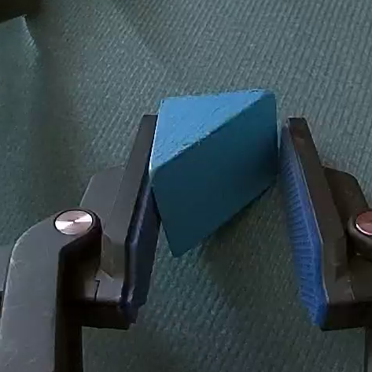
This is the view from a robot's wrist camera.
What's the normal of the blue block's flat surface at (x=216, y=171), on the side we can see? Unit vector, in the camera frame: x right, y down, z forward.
[0.63, 0.45, -0.63]
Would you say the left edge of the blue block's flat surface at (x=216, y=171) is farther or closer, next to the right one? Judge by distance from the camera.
closer
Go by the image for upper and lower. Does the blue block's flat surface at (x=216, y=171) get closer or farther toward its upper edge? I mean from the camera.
closer
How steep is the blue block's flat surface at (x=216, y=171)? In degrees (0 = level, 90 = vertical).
77 degrees
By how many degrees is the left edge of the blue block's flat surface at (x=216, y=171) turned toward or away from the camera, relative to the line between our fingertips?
43 degrees toward the camera
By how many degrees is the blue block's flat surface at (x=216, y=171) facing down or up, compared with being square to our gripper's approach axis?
1 degree down
